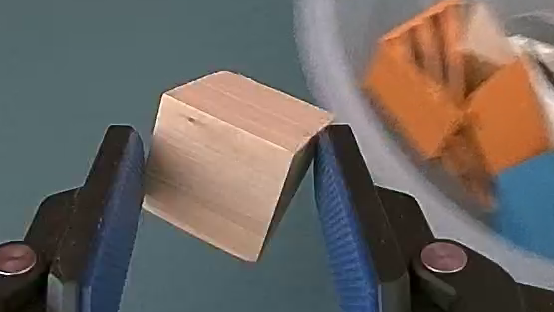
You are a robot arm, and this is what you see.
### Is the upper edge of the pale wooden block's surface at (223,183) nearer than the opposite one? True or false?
true

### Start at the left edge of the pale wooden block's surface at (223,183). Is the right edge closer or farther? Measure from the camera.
closer

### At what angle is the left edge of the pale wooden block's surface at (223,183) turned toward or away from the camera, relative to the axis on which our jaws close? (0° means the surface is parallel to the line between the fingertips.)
away from the camera by 24°

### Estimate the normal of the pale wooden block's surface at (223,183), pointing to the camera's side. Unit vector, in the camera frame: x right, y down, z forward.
[-0.34, 0.44, -0.83]

